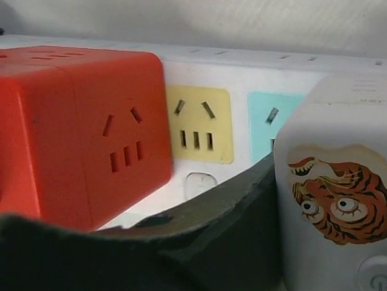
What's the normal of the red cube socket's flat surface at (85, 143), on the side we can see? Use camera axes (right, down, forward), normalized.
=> (0.79, 0.13, -0.60)
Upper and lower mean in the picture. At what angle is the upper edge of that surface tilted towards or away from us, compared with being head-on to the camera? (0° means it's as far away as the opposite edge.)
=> 10° towards us
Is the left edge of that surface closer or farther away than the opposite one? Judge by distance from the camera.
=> closer
